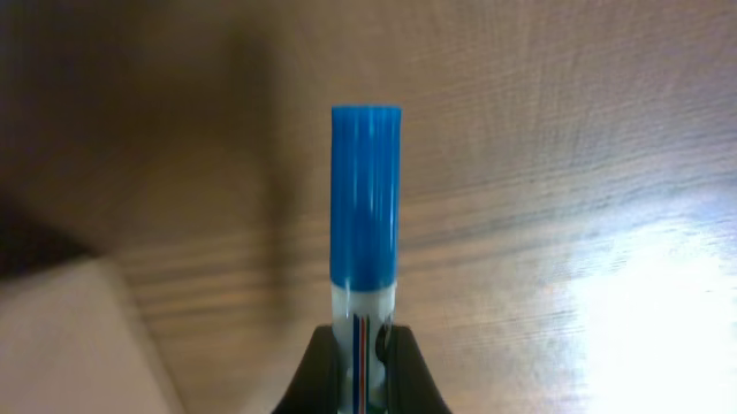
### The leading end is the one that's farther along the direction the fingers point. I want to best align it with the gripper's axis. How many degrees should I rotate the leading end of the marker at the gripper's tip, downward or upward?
Turn it down by 69 degrees.

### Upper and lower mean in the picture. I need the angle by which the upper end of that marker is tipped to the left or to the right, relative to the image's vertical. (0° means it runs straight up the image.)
Right by 2 degrees.

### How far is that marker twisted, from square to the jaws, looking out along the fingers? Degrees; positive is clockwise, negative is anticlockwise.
2

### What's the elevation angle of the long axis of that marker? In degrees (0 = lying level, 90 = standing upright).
12 degrees.

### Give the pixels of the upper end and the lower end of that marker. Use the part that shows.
(370,105) and (359,413)

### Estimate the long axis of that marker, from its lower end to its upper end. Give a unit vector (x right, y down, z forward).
[0.04, -1.00, -0.06]

